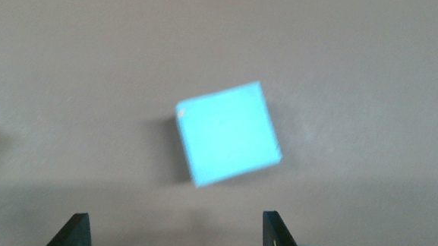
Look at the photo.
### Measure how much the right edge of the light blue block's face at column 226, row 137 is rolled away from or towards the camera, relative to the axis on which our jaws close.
3° away from the camera.

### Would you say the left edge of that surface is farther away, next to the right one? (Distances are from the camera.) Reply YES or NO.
NO

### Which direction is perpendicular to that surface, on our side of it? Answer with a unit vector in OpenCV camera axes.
(0.13, -0.09, -0.99)

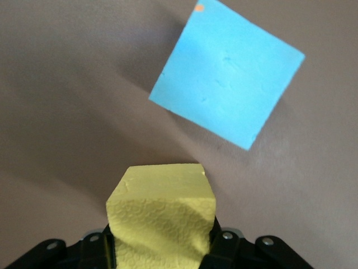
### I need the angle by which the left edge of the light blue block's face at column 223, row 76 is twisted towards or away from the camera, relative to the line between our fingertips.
1° away from the camera.

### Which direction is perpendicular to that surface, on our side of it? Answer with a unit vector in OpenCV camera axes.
(-0.01, 0.21, -0.98)

